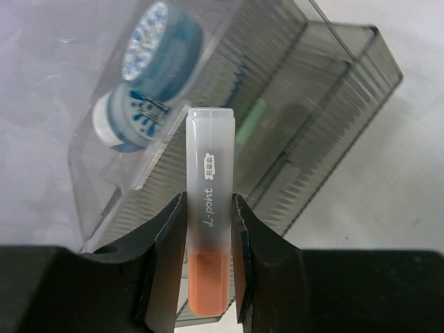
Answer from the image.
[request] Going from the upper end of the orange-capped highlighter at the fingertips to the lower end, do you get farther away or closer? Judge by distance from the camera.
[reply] farther away
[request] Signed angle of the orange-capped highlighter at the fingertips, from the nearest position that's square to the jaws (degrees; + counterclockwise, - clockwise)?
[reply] 0
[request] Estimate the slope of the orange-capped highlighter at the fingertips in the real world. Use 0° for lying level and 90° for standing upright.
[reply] 22°
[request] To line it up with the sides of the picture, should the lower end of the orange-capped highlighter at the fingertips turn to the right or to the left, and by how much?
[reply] 0°
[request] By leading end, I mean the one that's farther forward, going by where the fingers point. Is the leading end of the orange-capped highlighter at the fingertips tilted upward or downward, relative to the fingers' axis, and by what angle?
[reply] upward by 50°
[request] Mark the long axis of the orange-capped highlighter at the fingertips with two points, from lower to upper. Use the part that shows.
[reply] [209, 316] and [208, 107]
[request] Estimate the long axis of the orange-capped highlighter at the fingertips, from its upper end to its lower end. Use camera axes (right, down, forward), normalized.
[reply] (-0.01, 0.98, 0.17)
